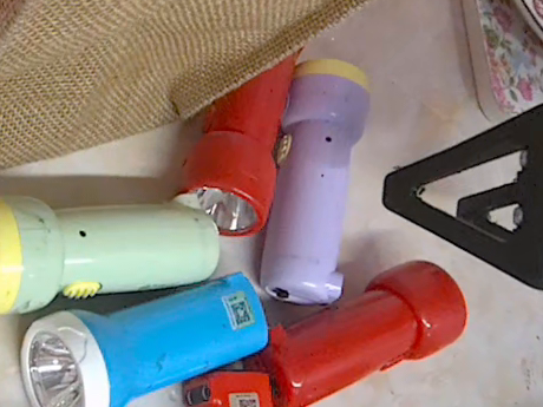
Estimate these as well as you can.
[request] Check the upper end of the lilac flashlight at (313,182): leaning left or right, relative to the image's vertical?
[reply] right
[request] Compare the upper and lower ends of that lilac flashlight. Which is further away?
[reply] upper
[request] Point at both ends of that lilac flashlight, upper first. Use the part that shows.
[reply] (331,59) and (294,302)
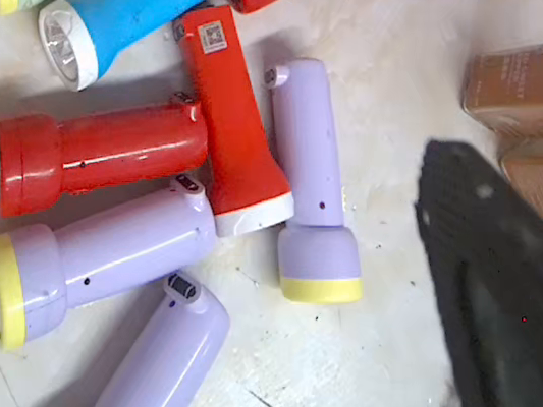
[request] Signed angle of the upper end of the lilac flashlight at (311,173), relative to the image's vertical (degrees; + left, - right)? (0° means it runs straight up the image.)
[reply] 5
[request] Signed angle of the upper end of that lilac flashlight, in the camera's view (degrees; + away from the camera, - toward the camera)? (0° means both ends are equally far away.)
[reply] 4
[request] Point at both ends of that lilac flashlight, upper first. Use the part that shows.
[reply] (300,59) and (323,303)
